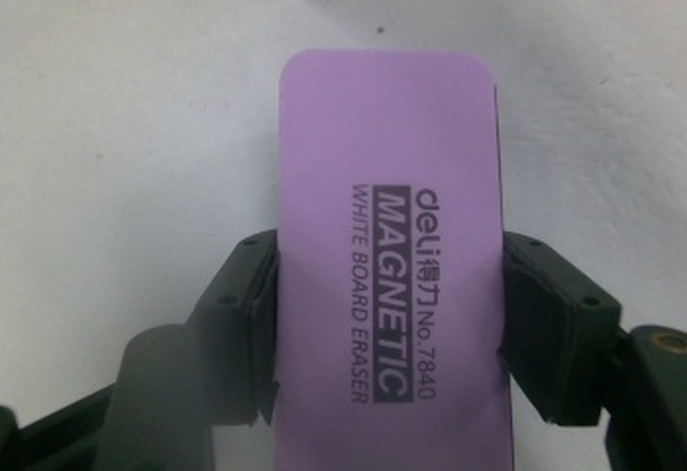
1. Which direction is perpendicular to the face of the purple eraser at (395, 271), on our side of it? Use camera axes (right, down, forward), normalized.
x=-0.01, y=-0.07, z=-1.00
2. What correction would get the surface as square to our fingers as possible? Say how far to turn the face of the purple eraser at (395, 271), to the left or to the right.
turn it 1 deg to the right
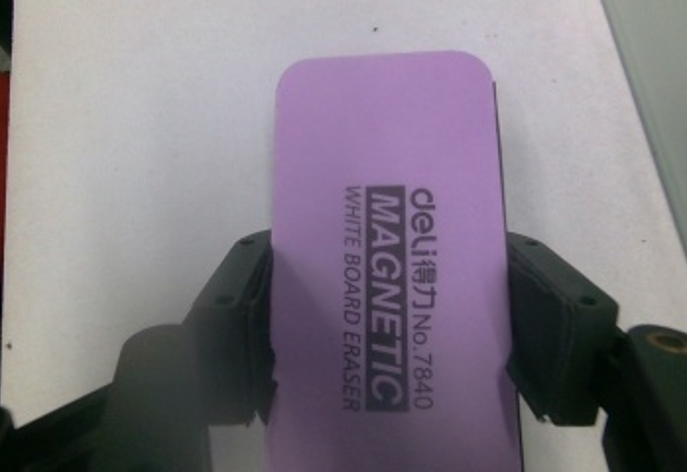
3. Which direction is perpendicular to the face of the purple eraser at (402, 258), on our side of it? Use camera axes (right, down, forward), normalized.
x=-0.11, y=-0.07, z=-0.99
